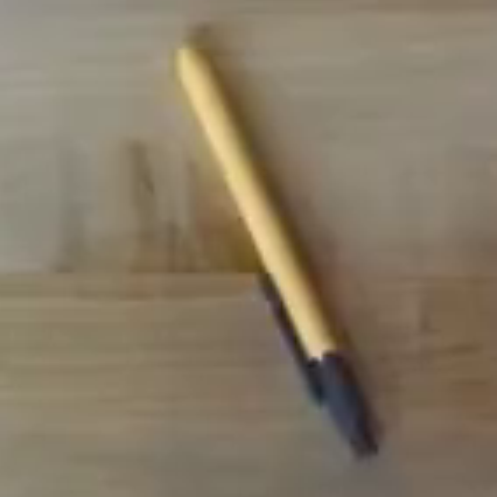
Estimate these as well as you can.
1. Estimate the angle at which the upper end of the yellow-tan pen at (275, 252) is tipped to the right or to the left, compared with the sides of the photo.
24 deg left
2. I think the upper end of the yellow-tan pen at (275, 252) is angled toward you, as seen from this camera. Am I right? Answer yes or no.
no
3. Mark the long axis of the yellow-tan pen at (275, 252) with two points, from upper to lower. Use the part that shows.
(184, 45) and (365, 456)
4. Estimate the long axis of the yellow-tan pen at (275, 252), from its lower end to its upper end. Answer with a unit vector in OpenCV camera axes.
[-0.39, -0.87, 0.30]
